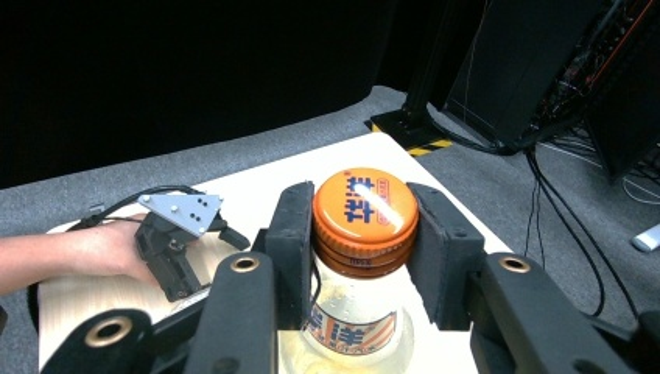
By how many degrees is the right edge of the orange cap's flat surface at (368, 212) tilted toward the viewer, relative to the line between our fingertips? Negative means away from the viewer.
0
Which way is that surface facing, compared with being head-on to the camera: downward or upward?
up
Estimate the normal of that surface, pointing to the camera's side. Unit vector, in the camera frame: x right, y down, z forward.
(0.02, -0.75, -0.66)
